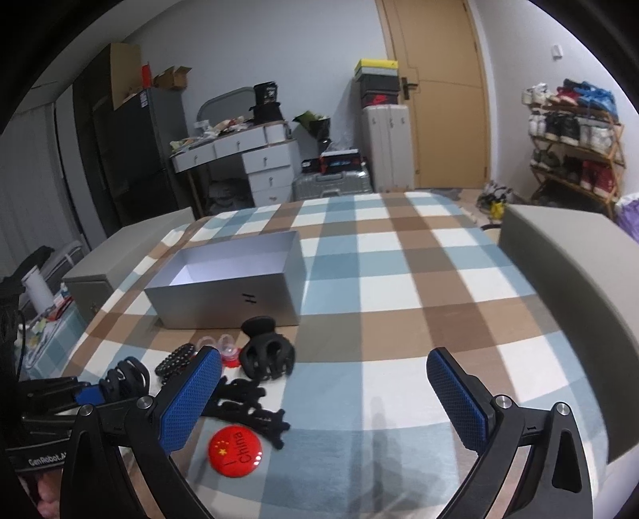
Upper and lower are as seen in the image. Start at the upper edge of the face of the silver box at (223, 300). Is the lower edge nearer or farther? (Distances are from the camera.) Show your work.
Normal (right, down, forward): (-0.05, 0.49, -0.87)
Result: farther

